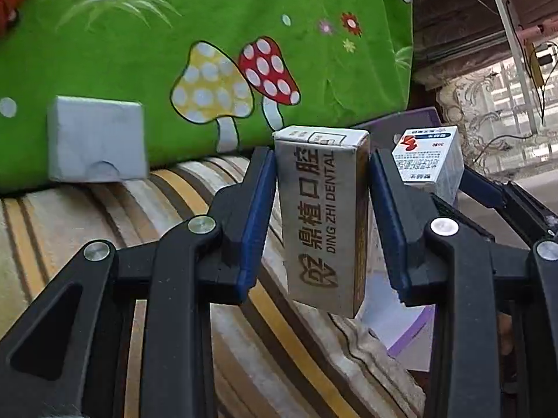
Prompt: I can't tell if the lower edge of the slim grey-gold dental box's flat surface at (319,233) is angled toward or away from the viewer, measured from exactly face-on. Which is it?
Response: Away

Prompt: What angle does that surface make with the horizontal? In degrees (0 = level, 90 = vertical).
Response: 74 deg

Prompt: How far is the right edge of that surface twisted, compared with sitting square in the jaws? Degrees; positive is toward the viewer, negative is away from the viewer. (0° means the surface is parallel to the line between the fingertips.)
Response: 19

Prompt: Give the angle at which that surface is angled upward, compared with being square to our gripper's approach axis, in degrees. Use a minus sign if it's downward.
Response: 9

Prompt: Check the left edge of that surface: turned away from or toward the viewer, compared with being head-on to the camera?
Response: Away

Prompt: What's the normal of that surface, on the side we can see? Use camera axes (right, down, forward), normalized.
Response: (-0.42, 0.46, -0.78)

